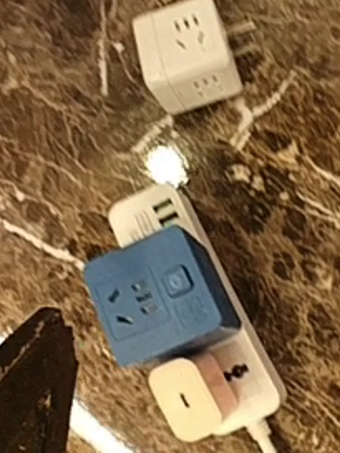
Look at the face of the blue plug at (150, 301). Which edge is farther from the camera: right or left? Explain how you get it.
Normal (right, down, forward): x=-0.29, y=-0.25, z=-0.92
Result: Left

